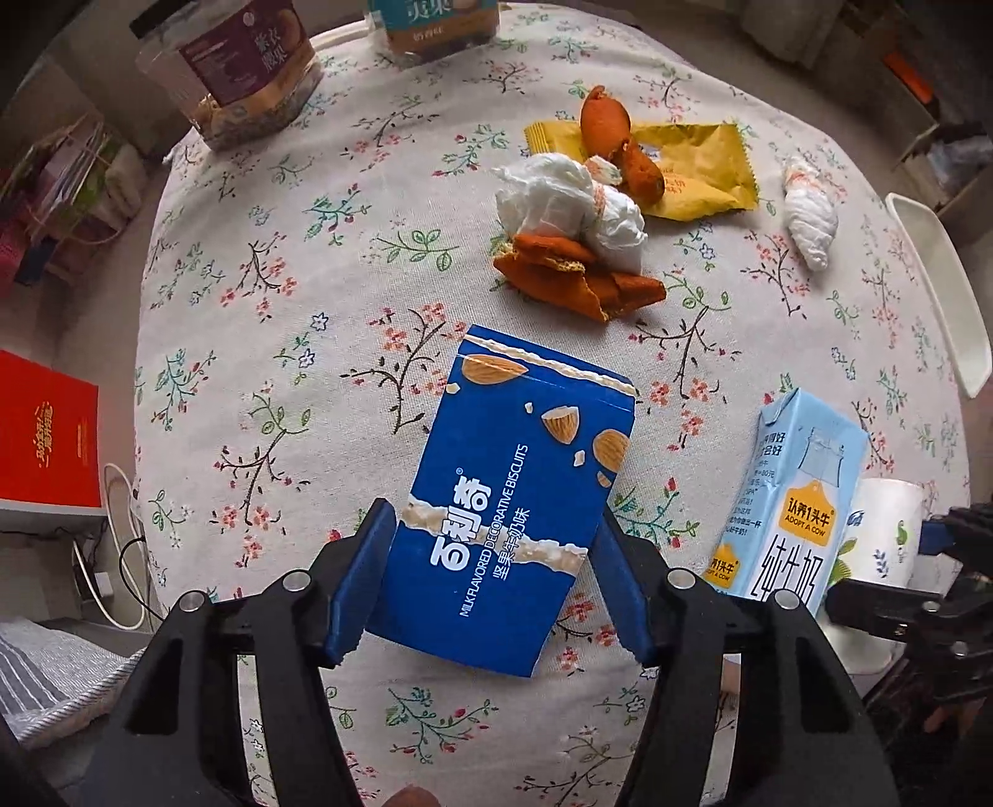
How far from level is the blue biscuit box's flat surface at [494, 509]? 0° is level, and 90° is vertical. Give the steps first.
Normal (right, down, forward): (0.03, -0.09, -1.00)
Up: (-0.03, -0.20, -0.98)
Result: 7 deg
